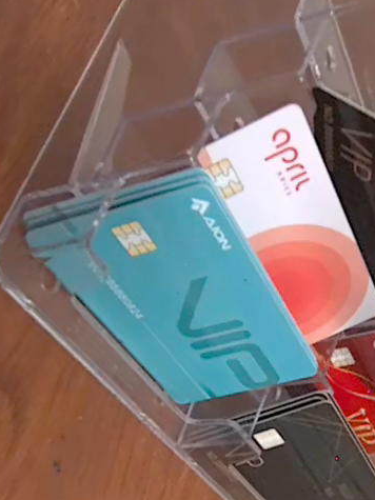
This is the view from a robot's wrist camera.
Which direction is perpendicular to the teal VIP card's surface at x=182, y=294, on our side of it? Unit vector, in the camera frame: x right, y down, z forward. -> [-0.17, 0.68, -0.71]
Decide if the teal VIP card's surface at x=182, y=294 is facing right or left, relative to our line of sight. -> left
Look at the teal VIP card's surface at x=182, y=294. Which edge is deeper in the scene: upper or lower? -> lower
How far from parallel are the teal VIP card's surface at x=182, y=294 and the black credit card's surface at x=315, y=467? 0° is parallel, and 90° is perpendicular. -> 4 degrees
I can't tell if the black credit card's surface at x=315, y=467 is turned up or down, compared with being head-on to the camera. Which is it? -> down
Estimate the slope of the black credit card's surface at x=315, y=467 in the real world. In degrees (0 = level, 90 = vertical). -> 74 degrees
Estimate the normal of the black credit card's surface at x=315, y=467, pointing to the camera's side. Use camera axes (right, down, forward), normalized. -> [-0.12, 0.72, -0.68]
